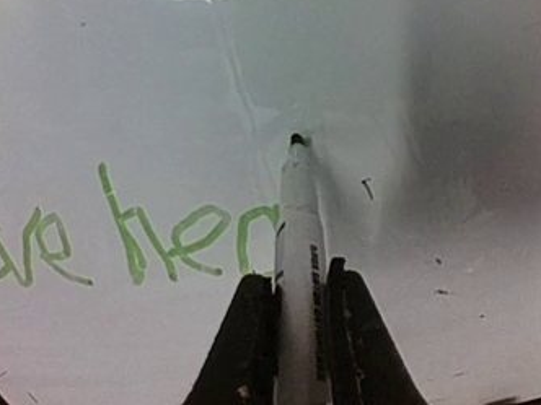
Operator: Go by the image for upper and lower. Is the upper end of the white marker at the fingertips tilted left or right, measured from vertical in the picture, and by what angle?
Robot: 1 deg left
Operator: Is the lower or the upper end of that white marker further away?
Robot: The upper end
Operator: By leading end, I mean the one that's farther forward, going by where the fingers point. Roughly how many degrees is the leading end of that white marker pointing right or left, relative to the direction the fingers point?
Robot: 1 deg left
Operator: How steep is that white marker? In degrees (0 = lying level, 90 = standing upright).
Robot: 40 deg
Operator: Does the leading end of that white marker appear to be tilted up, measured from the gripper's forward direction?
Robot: No
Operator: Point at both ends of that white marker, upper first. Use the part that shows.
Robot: <296, 134> and <303, 404>
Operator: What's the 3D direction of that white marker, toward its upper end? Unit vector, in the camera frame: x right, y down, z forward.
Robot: [0.04, -0.46, 0.89]
